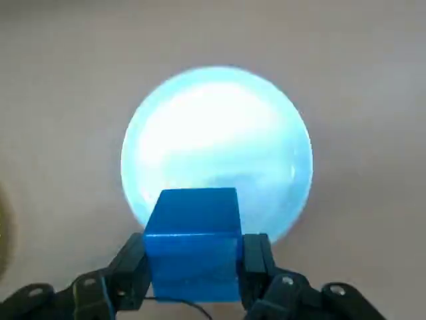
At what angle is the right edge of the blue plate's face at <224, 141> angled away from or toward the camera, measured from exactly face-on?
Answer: 4 deg away.
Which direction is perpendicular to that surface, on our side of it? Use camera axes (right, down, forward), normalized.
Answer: x=0.03, y=0.05, z=-1.00
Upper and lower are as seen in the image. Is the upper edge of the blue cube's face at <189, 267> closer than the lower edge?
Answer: Yes.
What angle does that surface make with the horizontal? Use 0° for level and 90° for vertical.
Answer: 16 deg.
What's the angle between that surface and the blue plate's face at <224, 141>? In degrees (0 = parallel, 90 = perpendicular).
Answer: 16 deg.
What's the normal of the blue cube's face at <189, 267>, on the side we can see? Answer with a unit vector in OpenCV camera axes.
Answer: x=-0.03, y=0.32, z=-0.95
